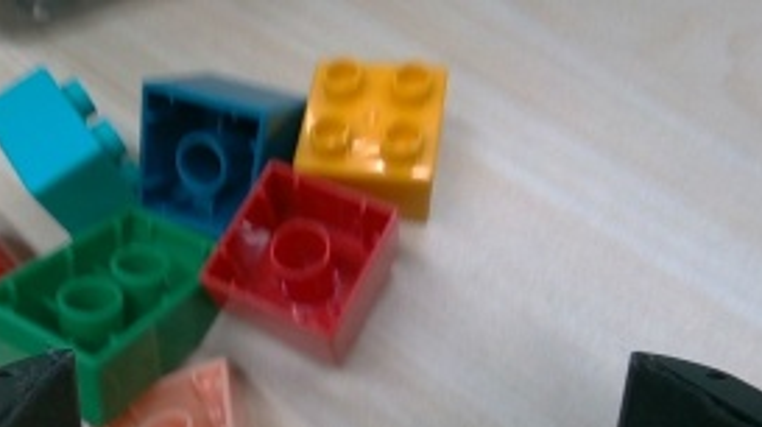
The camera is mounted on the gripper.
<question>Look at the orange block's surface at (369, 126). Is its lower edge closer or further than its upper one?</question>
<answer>Closer</answer>
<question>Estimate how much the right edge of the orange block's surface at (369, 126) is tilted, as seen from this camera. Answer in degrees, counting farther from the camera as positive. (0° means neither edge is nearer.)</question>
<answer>0</answer>
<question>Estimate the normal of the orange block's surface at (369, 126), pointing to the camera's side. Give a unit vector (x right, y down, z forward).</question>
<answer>[0.03, -0.50, -0.86]</answer>
